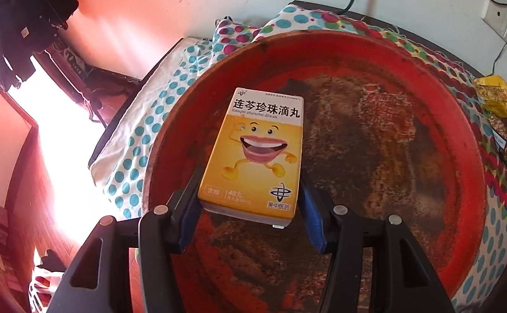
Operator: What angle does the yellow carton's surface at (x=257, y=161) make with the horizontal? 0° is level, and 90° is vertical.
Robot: 9°
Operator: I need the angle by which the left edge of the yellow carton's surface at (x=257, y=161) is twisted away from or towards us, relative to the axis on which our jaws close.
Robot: away by 1°
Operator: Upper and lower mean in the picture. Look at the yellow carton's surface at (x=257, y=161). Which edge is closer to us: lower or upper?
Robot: lower
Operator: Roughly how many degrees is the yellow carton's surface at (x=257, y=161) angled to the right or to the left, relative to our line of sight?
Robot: right by 2°
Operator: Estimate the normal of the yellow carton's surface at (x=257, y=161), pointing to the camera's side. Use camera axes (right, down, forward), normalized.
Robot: [0.02, -0.47, -0.88]
